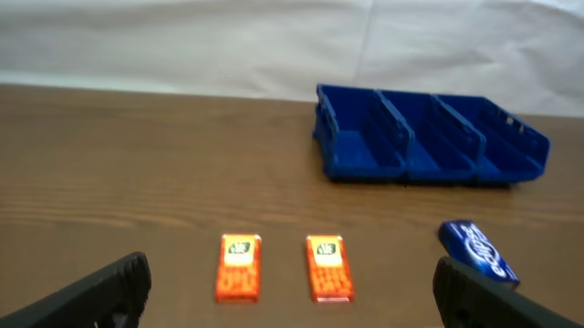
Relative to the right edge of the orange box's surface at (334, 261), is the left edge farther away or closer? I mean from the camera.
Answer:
closer
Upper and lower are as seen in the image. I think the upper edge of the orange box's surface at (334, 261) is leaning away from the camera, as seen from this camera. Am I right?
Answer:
yes
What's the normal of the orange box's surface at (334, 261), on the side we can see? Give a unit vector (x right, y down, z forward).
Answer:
x=0.09, y=-0.77, z=-0.63
